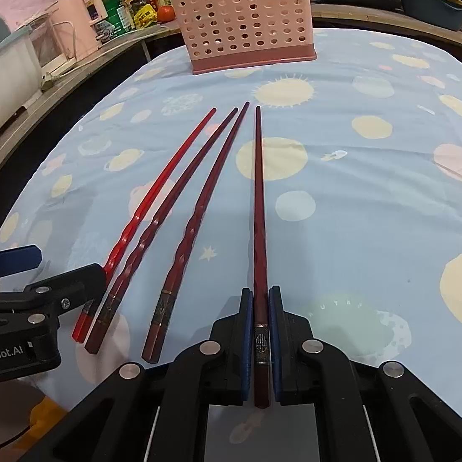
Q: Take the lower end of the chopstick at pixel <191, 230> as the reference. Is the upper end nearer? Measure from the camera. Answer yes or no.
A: No.
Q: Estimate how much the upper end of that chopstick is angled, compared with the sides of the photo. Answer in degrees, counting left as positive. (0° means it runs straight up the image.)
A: -21
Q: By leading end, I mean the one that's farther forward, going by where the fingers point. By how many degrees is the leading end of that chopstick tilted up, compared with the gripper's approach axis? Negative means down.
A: 42
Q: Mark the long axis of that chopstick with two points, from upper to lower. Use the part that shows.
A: <248, 101> and <148, 363>
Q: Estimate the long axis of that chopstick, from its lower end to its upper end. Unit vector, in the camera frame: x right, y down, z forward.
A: x=0.24, y=-0.82, z=0.51
